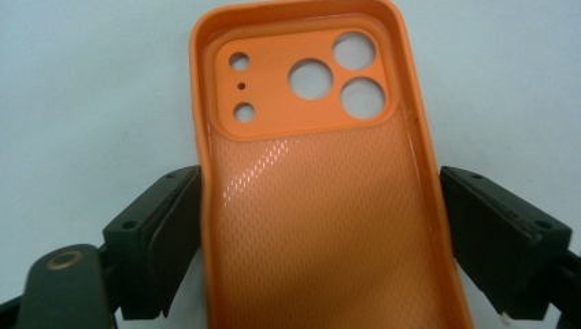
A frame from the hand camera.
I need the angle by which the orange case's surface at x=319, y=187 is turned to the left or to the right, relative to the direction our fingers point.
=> 2 degrees left
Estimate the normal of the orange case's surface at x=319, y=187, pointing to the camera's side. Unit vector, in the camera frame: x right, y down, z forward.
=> x=-0.03, y=-0.21, z=-0.98
